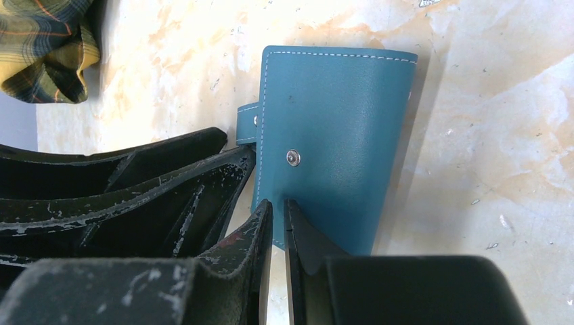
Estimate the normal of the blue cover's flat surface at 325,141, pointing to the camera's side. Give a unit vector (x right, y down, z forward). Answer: x=-0.62, y=0.16, z=-0.77
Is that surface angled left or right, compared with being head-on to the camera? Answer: left
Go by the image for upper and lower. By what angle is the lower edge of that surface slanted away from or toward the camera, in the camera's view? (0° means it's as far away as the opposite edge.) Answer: 7 degrees away from the camera
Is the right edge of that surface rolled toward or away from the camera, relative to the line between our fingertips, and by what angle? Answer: 39 degrees toward the camera
